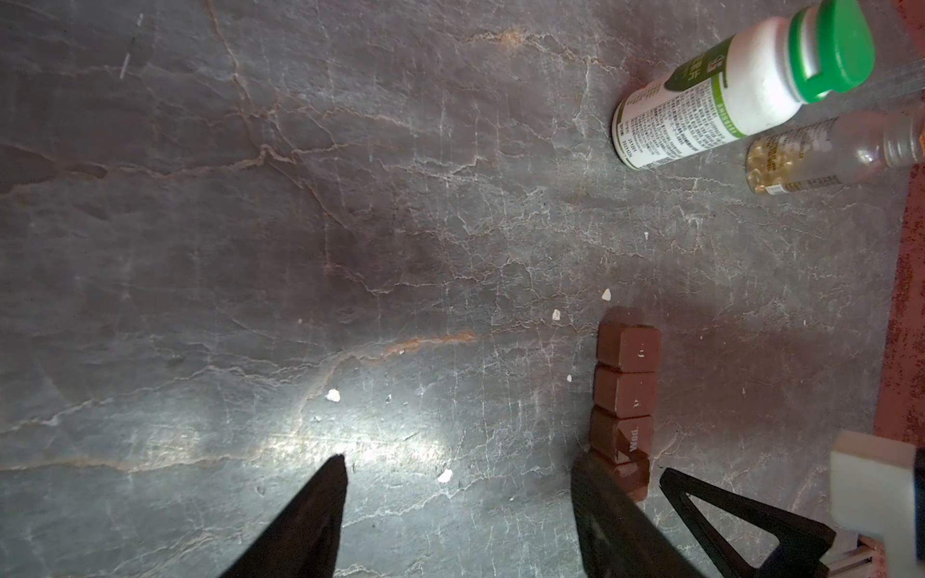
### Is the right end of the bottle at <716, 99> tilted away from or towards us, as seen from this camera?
Towards.

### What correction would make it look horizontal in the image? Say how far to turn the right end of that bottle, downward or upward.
Turn it down by 24 degrees.

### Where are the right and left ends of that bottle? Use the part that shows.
<871, 29> and <614, 145>

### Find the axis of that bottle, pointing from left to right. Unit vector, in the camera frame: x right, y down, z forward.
[0.51, -0.03, -0.86]

